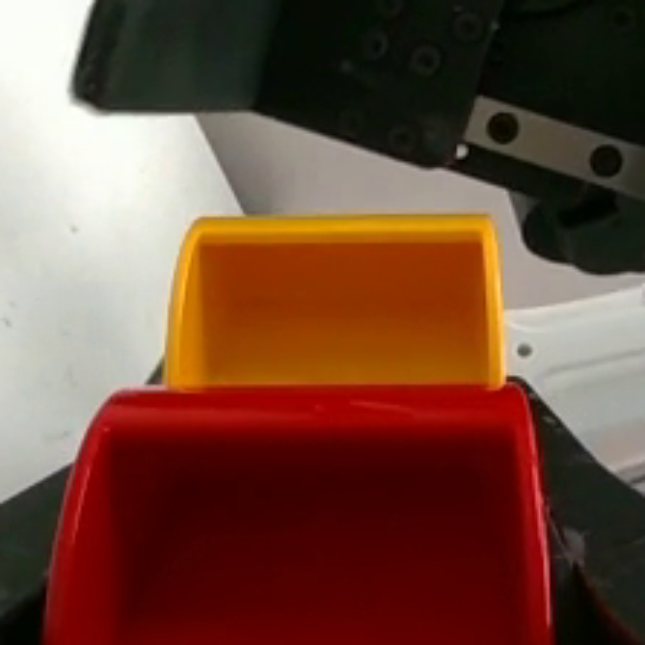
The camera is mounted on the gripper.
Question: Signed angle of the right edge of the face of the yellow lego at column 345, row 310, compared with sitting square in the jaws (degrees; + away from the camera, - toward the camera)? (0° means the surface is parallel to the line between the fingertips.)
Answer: -2

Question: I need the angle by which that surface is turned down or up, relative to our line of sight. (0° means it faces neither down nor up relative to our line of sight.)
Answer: up by 3°

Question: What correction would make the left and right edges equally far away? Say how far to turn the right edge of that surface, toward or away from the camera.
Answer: turn it away from the camera by 6°

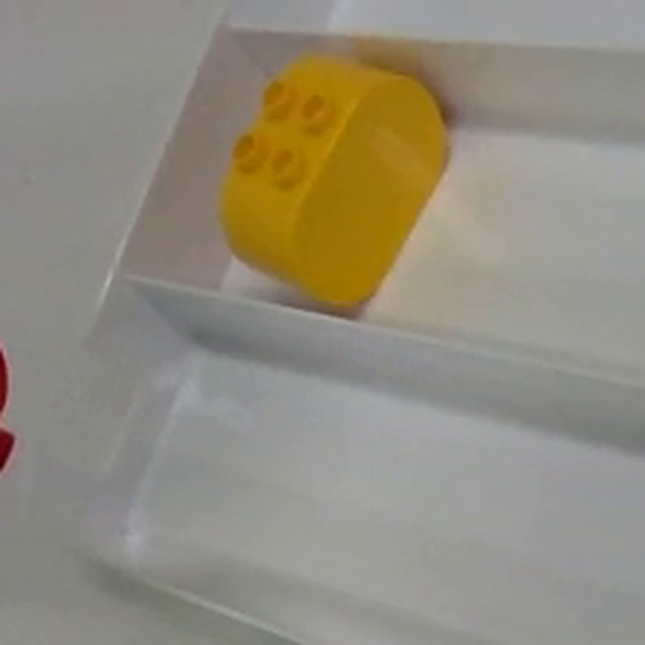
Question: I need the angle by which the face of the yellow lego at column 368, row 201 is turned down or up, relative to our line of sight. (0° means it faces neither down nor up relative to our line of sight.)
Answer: down by 17°

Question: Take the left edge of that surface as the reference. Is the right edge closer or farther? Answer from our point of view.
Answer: farther

